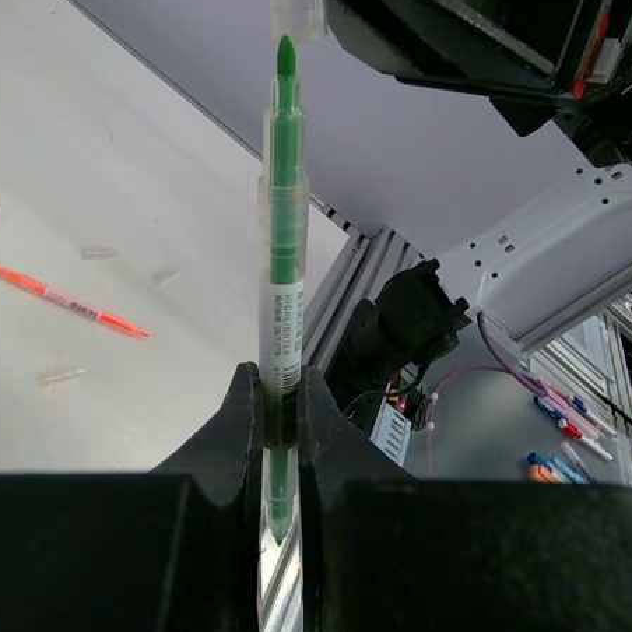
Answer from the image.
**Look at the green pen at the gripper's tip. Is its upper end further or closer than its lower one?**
closer

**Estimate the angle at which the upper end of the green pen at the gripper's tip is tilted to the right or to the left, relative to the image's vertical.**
to the right by 1°

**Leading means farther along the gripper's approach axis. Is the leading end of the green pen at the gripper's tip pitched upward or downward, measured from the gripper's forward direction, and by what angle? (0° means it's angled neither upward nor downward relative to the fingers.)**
upward by 69°

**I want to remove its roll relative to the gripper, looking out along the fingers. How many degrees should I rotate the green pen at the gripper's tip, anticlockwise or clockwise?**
turn it anticlockwise by 1°

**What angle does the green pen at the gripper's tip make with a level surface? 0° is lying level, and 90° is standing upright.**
54°

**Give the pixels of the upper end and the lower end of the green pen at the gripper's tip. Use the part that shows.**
(285, 37) and (279, 541)

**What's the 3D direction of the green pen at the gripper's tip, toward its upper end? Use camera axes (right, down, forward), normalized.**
x=0.04, y=-0.87, z=-0.49

